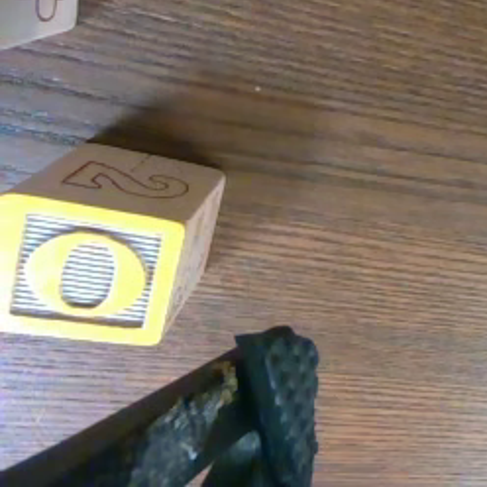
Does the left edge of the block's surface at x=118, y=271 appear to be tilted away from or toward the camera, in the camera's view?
away
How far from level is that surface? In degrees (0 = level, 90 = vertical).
1 degree
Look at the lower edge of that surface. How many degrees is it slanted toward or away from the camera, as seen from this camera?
30 degrees away
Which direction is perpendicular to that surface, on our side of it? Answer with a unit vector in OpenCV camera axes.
x=-0.21, y=0.45, z=-0.87
